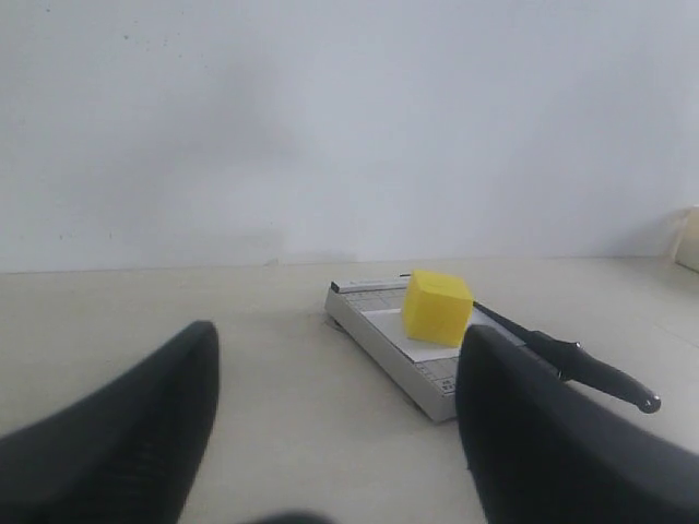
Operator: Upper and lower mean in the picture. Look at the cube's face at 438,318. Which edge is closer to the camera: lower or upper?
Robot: Upper
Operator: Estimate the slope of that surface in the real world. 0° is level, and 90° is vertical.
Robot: 89 degrees
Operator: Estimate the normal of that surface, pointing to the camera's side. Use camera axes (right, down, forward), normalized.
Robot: x=-0.01, y=0.39, z=-0.92
